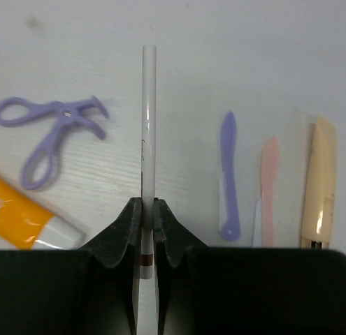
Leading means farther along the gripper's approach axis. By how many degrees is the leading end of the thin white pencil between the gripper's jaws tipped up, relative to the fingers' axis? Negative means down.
32

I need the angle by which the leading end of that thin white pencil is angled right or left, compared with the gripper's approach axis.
Right by 1°.

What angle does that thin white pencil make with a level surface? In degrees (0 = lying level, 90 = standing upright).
1°.

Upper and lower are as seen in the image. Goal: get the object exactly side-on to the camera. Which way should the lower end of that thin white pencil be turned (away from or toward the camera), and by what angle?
Turn it away from the camera by 11°.

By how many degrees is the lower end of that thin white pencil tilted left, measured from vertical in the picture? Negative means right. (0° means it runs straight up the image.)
1

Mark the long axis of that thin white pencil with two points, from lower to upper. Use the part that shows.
<147, 278> and <150, 45>

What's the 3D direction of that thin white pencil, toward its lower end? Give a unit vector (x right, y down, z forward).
[0.00, 0.99, -0.15]

